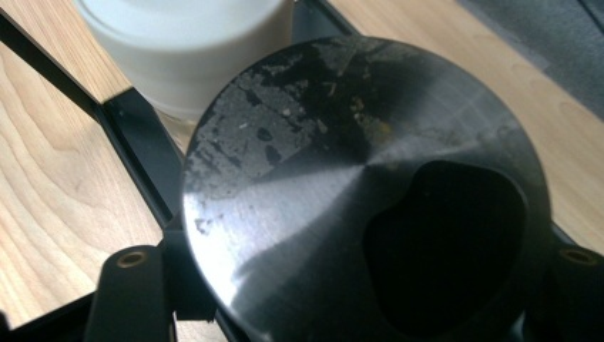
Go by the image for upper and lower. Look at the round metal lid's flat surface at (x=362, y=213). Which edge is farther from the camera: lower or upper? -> upper
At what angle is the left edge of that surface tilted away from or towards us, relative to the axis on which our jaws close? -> away by 2°
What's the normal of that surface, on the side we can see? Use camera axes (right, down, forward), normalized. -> [-0.02, -0.30, -0.95]
